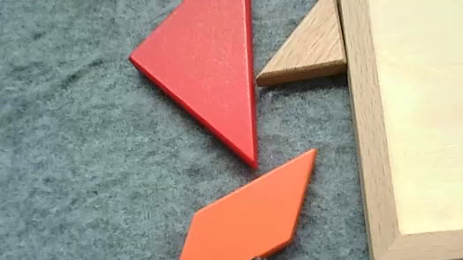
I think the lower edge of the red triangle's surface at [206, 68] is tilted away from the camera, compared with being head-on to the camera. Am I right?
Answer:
nope
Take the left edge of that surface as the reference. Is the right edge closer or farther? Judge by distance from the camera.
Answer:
closer
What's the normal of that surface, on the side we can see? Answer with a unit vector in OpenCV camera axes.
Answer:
x=-0.21, y=-0.41, z=-0.89
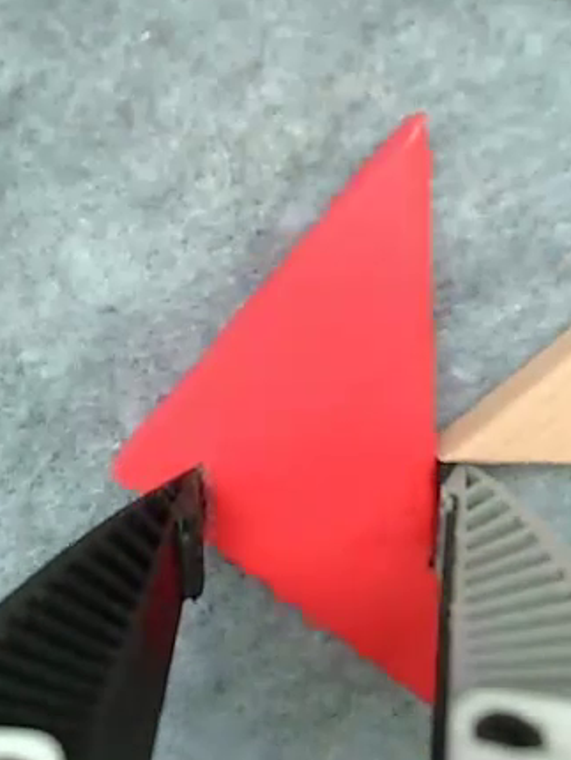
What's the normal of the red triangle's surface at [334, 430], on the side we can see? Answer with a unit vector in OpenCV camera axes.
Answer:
x=-0.04, y=0.39, z=-0.92
